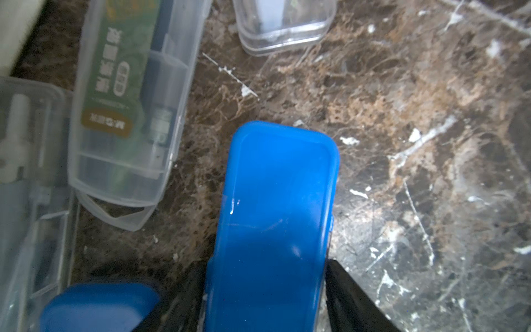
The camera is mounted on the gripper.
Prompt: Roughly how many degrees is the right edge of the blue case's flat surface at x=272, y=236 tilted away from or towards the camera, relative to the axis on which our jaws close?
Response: 0 deg

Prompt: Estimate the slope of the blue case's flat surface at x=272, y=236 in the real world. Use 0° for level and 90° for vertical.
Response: 2 deg

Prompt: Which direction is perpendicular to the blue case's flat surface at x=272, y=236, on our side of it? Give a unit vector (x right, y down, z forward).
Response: (0.02, -0.01, -1.00)

